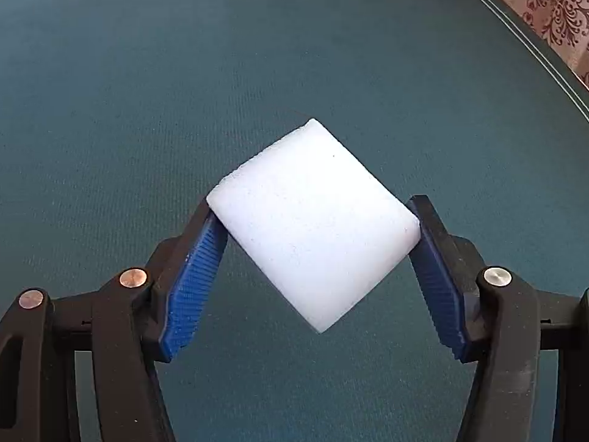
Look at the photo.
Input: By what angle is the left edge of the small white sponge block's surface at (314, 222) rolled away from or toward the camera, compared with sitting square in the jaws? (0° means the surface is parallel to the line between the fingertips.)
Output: 6° toward
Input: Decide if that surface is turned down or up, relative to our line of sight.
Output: up
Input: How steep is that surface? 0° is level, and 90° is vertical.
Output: 11°
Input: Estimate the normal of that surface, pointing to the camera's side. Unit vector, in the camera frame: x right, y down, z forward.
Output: [0.06, -0.29, -0.96]
